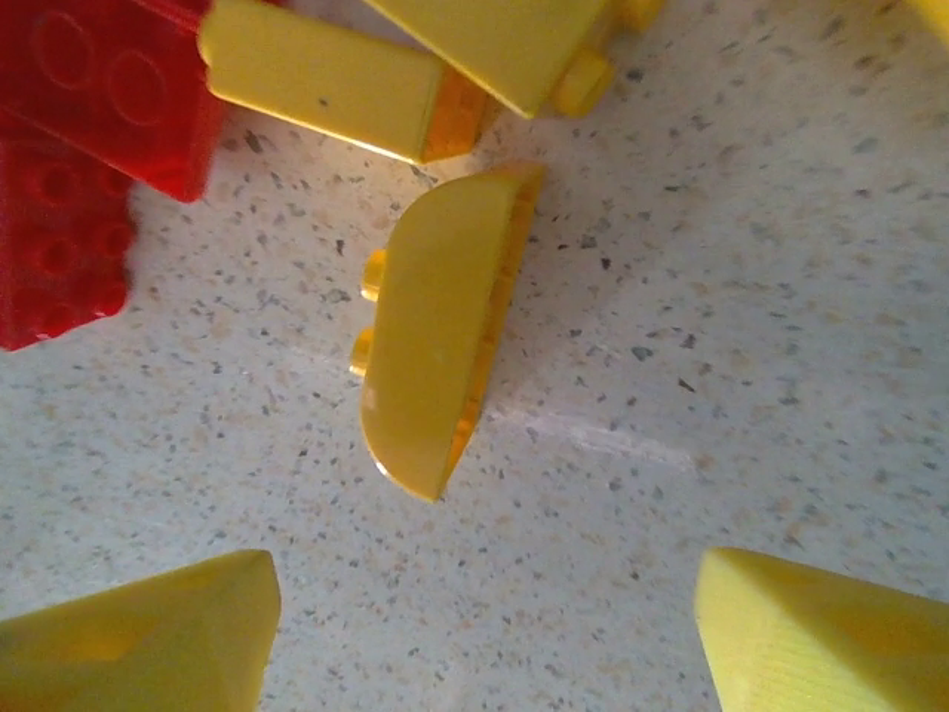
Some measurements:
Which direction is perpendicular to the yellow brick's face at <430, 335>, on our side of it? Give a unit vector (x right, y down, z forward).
(-0.24, 0.36, -0.90)
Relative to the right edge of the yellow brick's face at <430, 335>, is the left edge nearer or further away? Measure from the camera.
Further away
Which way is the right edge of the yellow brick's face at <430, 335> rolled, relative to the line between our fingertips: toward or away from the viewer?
Toward
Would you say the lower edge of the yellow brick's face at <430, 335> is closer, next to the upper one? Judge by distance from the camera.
No
